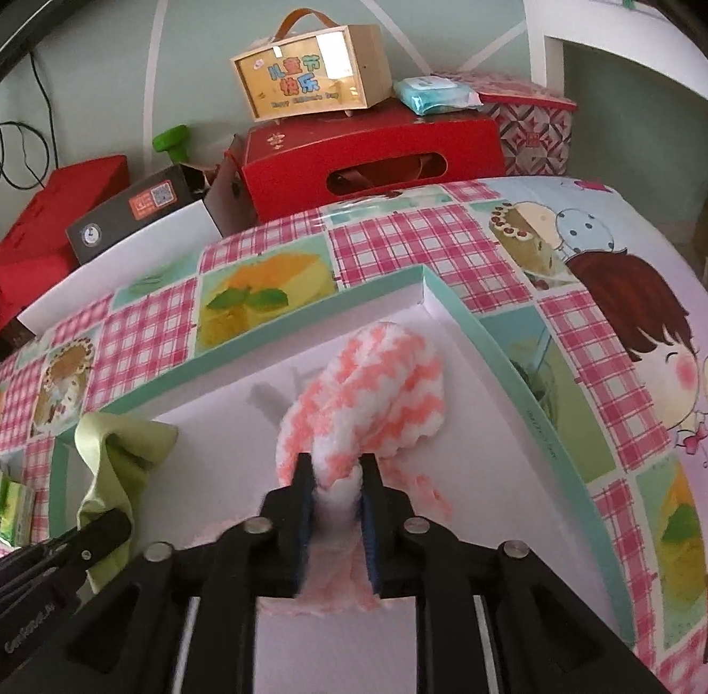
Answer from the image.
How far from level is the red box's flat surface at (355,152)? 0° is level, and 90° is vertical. 68 degrees
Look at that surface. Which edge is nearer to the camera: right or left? left
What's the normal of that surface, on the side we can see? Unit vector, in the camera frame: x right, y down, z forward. (0.14, 0.49, -0.86)
